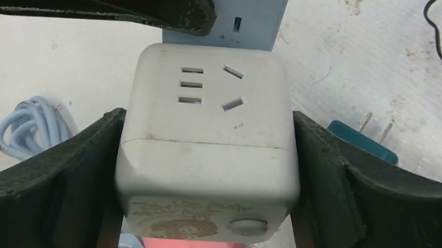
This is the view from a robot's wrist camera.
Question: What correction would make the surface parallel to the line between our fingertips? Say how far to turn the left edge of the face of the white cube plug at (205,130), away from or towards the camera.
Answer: turn it away from the camera by 4°

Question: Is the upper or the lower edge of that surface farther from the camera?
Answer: upper

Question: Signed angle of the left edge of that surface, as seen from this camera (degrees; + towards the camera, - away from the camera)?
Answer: 4

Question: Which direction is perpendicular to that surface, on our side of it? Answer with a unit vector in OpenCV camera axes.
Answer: (0.09, -0.52, -0.85)

